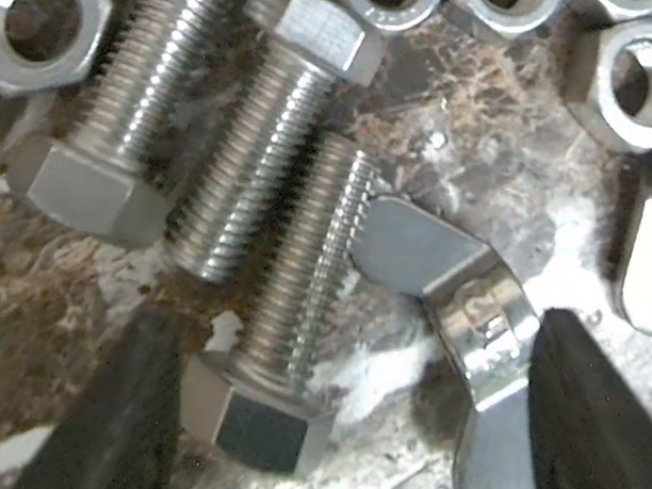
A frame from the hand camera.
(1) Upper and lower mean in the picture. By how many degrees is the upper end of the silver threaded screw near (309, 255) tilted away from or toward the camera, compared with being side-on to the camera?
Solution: 3° away.
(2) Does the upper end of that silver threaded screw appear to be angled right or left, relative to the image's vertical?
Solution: Right.
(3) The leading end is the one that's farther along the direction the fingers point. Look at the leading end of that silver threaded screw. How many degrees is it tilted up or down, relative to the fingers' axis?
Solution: 38° up.
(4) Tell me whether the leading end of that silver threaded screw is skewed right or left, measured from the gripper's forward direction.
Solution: Right.
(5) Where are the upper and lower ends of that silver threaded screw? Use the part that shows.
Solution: (352, 141) and (261, 382)
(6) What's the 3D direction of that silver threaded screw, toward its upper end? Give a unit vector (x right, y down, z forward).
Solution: [0.38, -0.92, 0.06]
